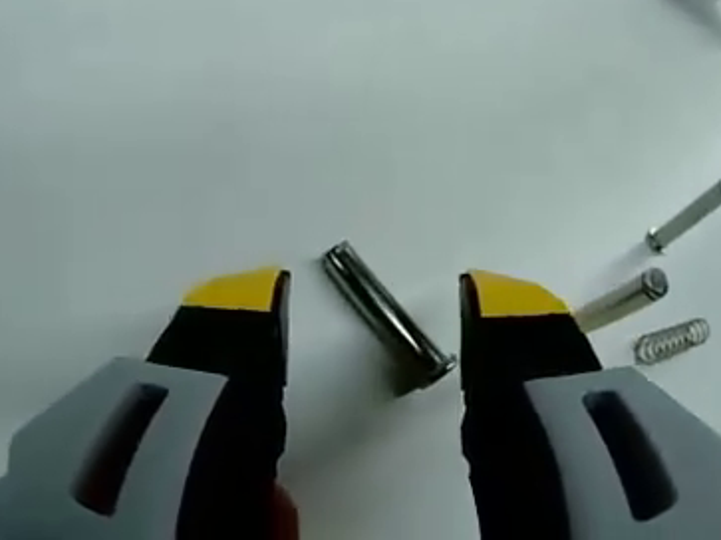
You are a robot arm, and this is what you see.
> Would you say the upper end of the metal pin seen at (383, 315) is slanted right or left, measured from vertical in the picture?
left
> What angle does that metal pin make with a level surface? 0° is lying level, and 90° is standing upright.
2°
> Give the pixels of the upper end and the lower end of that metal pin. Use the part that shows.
(330, 248) and (439, 379)
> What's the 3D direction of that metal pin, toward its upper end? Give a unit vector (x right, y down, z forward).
x=-0.60, y=-0.79, z=0.09
